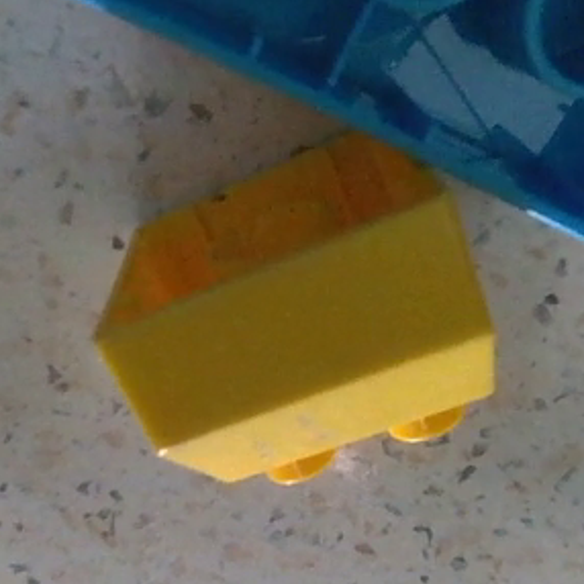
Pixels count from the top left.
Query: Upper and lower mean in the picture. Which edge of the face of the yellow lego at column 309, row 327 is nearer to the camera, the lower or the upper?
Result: Upper
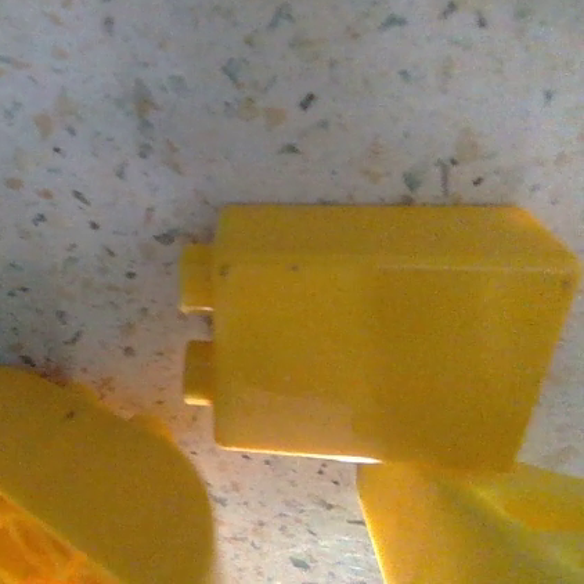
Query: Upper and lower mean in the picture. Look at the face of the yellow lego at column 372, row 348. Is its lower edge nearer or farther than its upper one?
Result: Farther
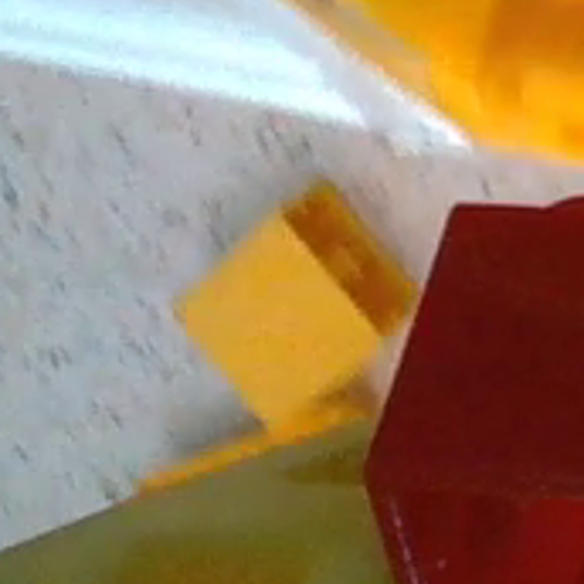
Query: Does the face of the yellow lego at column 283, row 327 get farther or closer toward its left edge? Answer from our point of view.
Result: Farther
